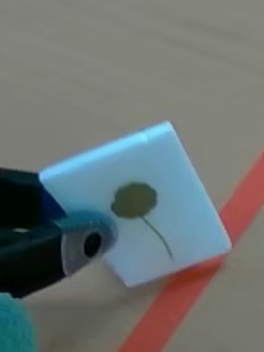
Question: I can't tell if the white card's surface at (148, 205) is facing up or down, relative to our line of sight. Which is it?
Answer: down

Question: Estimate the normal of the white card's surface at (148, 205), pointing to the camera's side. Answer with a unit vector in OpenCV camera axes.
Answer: x=0.12, y=0.65, z=-0.75

